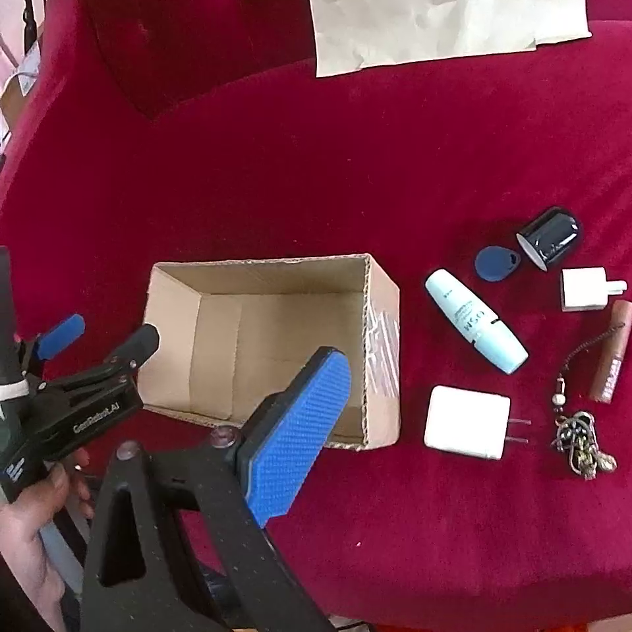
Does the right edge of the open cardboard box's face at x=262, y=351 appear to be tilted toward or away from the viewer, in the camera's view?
Toward the viewer
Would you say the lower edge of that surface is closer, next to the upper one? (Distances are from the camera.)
Yes
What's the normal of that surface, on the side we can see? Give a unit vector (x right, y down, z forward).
(-0.46, -0.23, -0.86)
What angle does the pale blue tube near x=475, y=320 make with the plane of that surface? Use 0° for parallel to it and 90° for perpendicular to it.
2 degrees
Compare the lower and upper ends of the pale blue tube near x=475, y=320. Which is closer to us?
The lower end
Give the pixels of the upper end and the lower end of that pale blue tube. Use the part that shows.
x=432, y=273 and x=519, y=367
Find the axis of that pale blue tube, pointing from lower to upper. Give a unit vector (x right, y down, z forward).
(-0.51, -0.74, 0.44)
